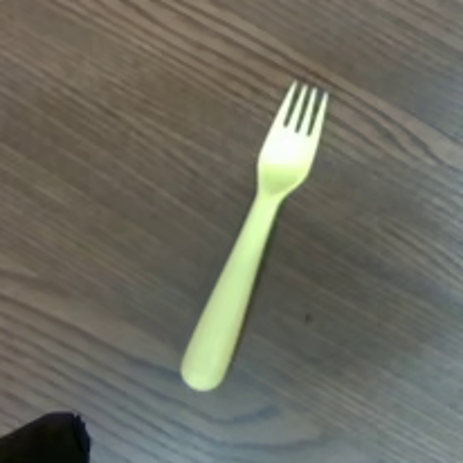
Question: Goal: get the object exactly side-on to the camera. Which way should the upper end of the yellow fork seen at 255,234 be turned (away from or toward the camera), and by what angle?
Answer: Turn it away from the camera by 7 degrees.

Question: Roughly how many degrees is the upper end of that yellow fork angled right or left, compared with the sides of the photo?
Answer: Right by 22 degrees.

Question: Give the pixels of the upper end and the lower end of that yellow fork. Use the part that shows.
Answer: 314,87 and 194,389

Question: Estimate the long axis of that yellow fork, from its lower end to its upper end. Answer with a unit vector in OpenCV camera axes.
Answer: (0.35, -0.93, -0.12)

